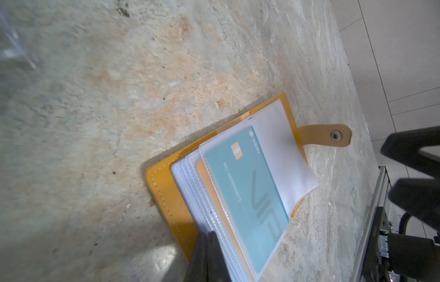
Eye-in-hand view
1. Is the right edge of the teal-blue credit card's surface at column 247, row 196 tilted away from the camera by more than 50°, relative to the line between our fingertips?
no
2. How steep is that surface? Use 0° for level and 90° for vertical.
1°
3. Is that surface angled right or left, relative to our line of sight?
right
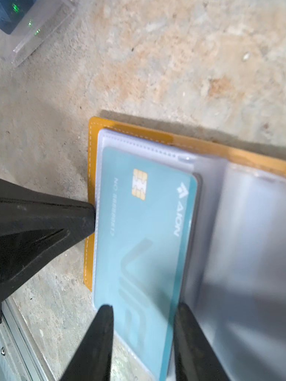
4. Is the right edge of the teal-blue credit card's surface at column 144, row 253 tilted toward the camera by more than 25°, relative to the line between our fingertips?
yes
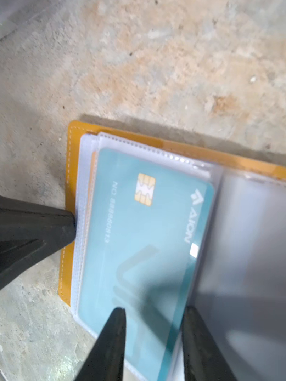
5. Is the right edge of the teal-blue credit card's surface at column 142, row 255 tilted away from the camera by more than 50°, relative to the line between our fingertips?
no
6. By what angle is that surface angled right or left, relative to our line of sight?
37° left
